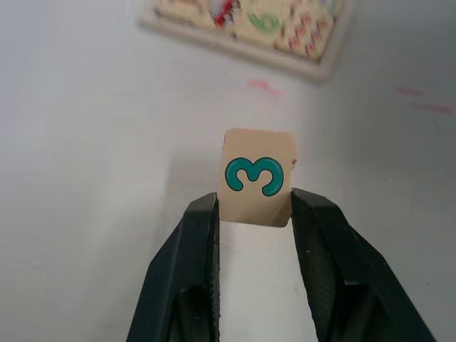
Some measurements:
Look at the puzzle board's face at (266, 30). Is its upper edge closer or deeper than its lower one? deeper
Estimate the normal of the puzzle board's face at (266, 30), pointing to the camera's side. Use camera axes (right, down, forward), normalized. [-0.01, -0.30, -0.95]
